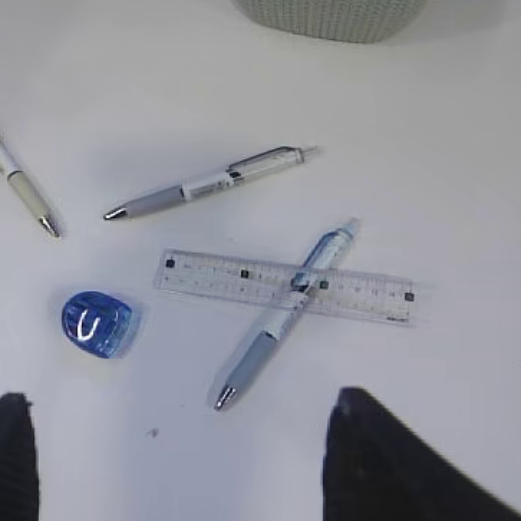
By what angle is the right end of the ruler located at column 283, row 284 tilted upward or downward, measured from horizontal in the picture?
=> 7 degrees down
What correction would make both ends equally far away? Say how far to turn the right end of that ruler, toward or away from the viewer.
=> turn it 3 degrees away from the viewer
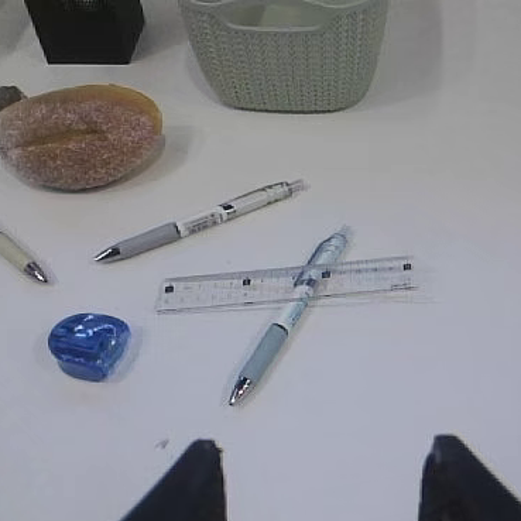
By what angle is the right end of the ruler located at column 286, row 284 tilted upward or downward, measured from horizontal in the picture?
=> 6 degrees up
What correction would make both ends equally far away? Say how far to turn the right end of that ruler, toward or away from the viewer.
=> turn it 2 degrees away from the viewer
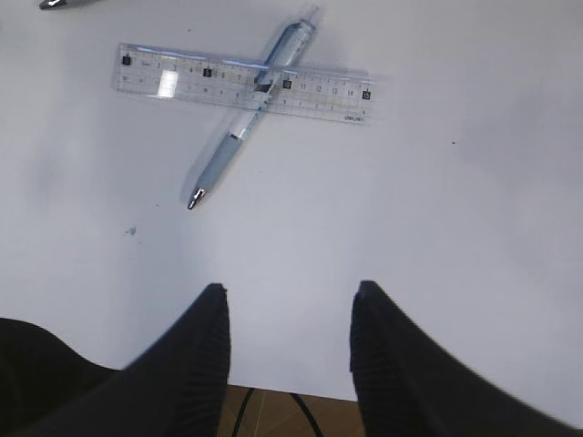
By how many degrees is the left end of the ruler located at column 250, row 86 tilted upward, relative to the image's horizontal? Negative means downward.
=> 8
